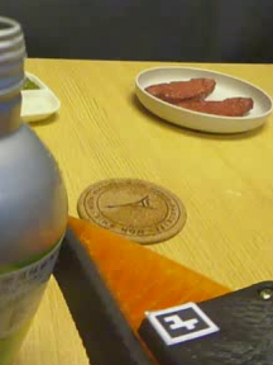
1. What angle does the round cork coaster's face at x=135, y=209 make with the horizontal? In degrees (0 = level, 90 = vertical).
2°
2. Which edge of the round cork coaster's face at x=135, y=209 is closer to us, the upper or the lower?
lower
